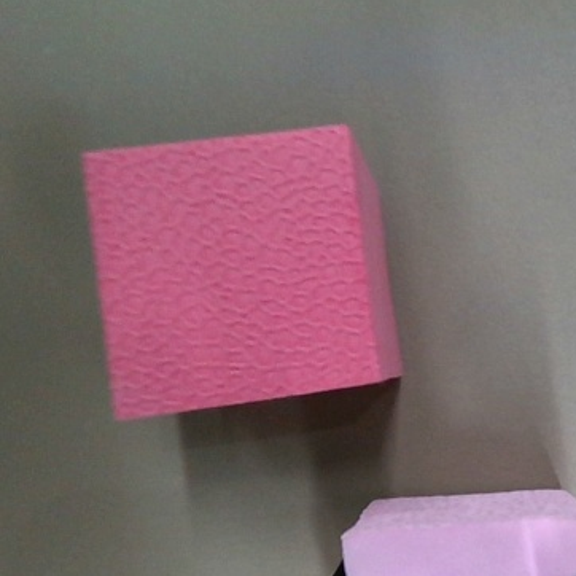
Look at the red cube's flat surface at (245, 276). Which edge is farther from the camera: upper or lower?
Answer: the upper edge
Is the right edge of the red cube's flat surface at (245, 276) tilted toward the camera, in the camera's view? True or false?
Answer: true
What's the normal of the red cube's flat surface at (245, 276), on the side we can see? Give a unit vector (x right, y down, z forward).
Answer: x=-0.31, y=-0.11, z=-0.94
